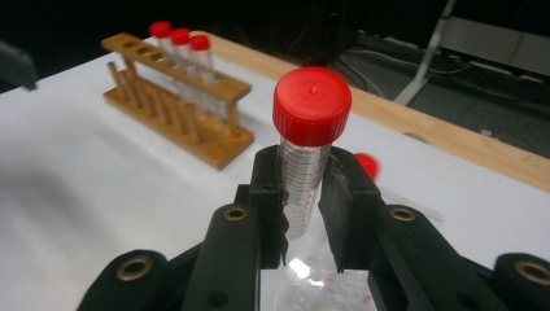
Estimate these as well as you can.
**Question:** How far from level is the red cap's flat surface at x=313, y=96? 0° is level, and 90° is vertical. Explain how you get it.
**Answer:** Normal (right, down, forward): [-0.02, -0.51, -0.86]
Up: [0.02, -0.70, -0.71]
Result: 14 deg

